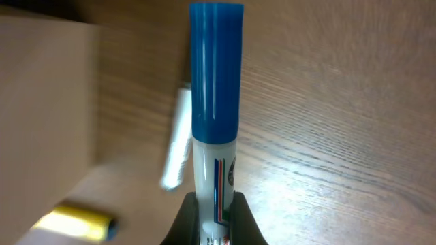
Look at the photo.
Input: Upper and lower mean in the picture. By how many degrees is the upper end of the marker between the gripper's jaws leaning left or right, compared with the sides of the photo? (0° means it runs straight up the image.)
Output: 1 degree right.
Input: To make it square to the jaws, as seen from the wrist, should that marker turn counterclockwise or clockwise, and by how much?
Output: 0 degrees.
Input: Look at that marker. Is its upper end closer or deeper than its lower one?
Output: Closer.
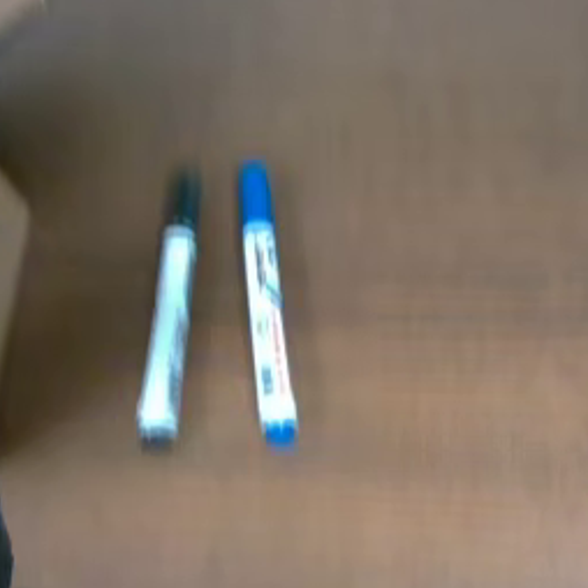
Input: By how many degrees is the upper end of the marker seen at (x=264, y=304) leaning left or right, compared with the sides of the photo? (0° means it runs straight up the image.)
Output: 5 degrees left.
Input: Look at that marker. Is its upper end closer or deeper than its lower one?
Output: Deeper.
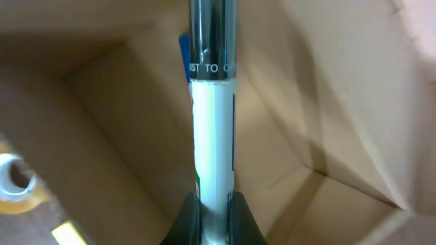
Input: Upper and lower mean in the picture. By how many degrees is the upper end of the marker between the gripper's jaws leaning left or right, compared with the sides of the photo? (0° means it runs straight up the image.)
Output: 0 degrees.
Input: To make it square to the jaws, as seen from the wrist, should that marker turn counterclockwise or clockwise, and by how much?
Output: 0 degrees.
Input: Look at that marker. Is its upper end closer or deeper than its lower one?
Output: Closer.
